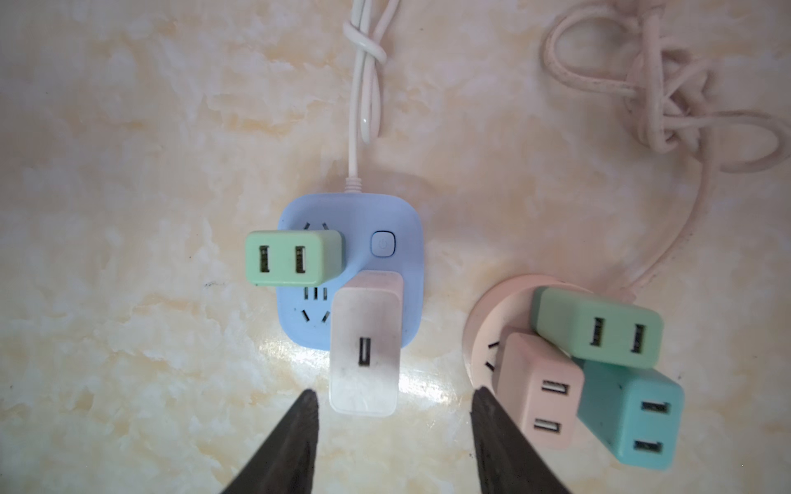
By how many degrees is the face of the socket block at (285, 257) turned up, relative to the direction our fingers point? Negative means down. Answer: 22
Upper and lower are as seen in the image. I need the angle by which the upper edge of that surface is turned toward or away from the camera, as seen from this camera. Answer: toward by 8°
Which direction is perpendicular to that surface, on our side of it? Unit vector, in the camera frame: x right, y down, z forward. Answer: [-0.05, 0.09, -0.99]
